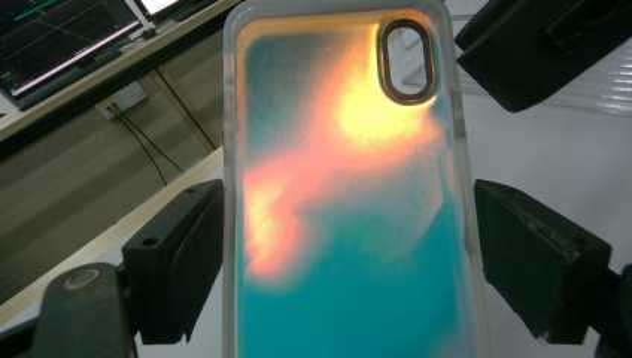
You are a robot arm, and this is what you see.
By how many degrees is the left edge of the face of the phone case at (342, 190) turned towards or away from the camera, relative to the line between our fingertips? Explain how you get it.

Normal (right, down, forward): [0.00, -0.16, -0.99]
Line between the fingertips: [1.00, 0.00, 0.00]
Result: 0°

